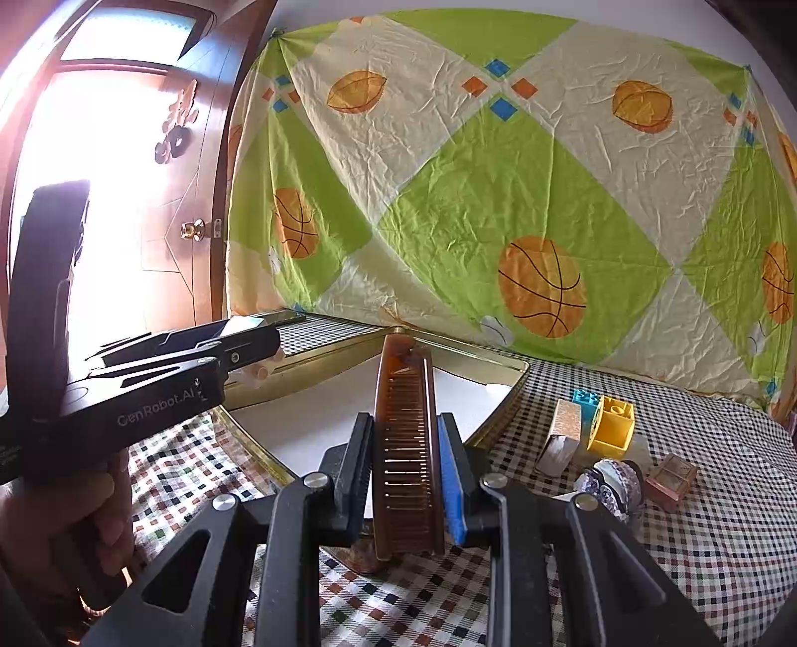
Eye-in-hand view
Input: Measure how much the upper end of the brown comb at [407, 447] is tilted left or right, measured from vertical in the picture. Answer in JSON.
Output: {"direction": "left", "degrees": 2}
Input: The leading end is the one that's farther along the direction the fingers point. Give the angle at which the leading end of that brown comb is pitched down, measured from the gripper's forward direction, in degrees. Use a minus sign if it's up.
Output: -35
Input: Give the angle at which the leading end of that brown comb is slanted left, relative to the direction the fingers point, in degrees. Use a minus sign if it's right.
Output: 2
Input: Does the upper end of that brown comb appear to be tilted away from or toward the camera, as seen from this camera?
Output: away
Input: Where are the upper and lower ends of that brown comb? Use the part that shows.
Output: [402, 333] and [411, 559]
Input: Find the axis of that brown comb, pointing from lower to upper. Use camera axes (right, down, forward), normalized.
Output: (-0.02, -0.72, 0.69)
